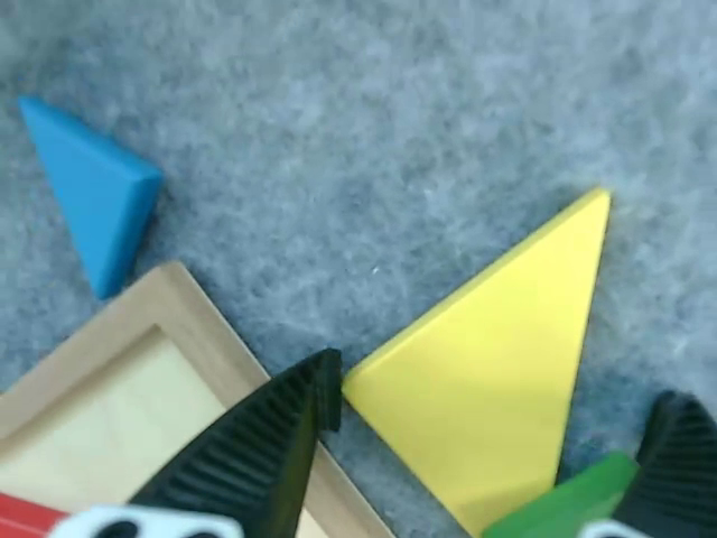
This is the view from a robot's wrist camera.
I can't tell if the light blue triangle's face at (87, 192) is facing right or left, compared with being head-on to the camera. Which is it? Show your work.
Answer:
Normal (right, down, forward): [-0.29, 0.25, -0.92]
Result: Left.
